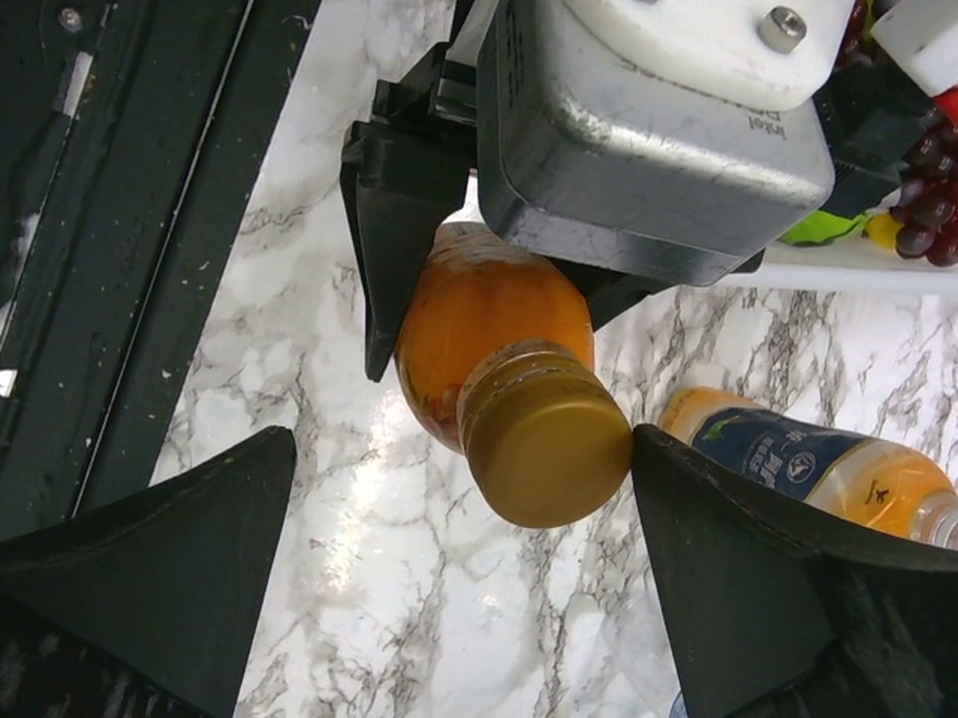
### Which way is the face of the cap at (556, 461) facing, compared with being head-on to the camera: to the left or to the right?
to the right

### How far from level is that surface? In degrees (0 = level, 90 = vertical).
18°

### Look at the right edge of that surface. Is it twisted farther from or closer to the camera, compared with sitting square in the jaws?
farther from the camera

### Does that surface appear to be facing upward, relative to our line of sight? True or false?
false

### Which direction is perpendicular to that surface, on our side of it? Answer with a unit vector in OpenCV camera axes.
x=0.22, y=0.42, z=-0.88

